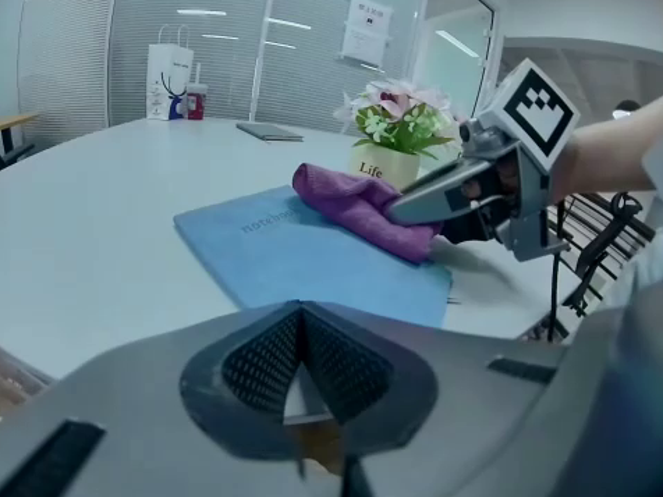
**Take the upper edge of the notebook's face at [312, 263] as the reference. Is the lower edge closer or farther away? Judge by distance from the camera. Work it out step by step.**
Normal (right, down, forward): [0.25, -0.76, -0.60]
Result: Closer

